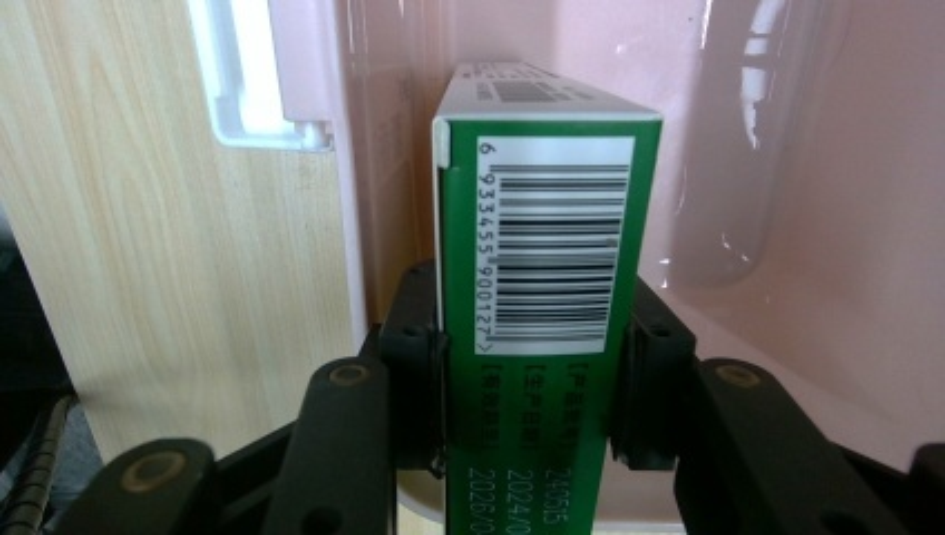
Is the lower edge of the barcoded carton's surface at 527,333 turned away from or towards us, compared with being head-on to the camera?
away from us
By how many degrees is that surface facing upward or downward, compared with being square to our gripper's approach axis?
downward by 4°
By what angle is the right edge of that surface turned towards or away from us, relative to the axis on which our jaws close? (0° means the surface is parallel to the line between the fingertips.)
away from us by 2°
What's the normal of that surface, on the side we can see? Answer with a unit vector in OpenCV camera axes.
(0.04, 0.37, -0.93)
